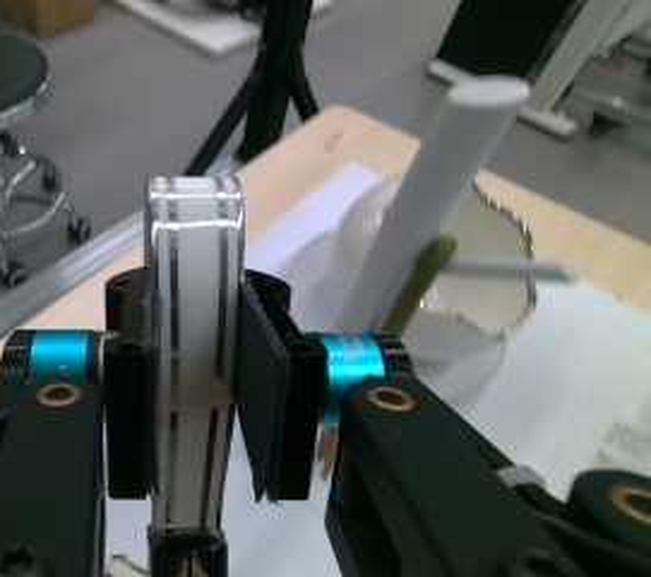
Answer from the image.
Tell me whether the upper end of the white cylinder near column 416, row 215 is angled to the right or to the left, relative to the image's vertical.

right

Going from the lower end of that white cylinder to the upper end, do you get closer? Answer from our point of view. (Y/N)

Y

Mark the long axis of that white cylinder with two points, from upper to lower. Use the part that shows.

column 499, row 72 and column 345, row 336

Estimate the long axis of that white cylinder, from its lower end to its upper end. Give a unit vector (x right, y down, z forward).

[0.28, -0.63, -0.73]

